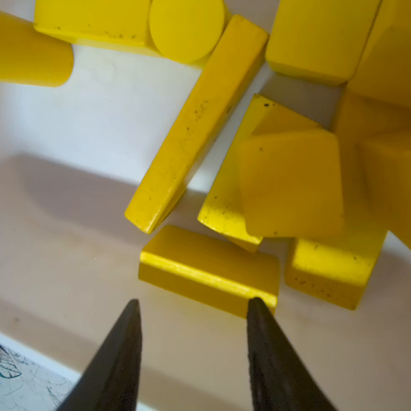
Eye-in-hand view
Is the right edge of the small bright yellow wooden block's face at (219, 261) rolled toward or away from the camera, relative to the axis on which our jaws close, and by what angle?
6 degrees away from the camera.
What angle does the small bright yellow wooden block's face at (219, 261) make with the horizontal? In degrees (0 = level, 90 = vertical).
84 degrees.
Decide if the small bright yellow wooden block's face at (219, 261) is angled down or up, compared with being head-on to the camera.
Up.
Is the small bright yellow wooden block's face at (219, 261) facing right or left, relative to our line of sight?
Right.
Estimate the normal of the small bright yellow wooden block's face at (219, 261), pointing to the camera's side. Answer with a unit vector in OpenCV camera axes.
(0.13, -0.89, -0.44)
